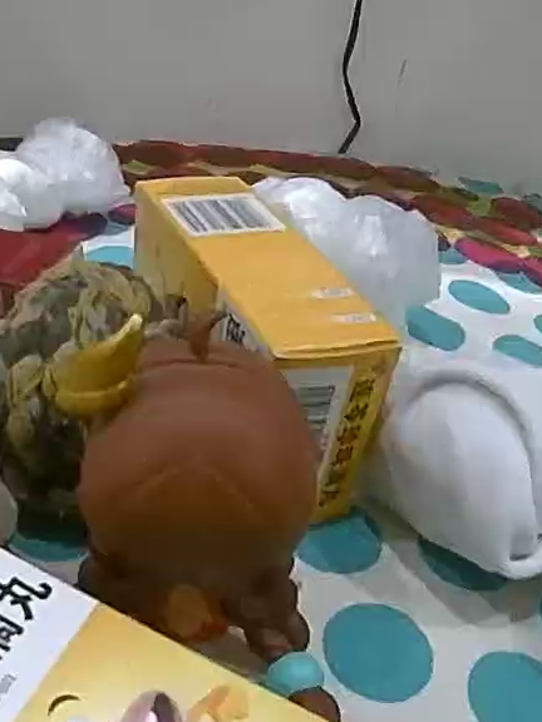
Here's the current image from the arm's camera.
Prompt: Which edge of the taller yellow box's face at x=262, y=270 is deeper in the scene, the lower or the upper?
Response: the upper edge

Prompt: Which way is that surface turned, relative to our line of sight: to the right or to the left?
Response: to the right

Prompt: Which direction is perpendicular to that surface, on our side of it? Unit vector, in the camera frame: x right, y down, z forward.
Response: (0.15, -0.80, -0.58)

